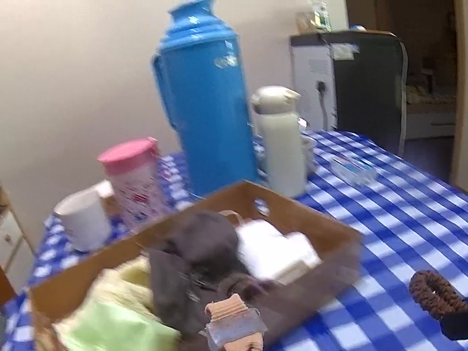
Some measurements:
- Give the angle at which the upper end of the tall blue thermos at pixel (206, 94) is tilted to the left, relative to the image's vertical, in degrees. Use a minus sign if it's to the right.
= 15
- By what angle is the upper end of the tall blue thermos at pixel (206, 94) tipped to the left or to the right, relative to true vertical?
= Left by 4°
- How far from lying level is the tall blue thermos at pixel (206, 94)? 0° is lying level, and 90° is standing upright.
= 85°
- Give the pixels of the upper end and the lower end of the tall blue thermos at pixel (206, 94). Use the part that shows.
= (181, 1) and (230, 188)
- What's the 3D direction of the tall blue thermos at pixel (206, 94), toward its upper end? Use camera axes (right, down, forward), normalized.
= (-0.23, -0.92, -0.32)
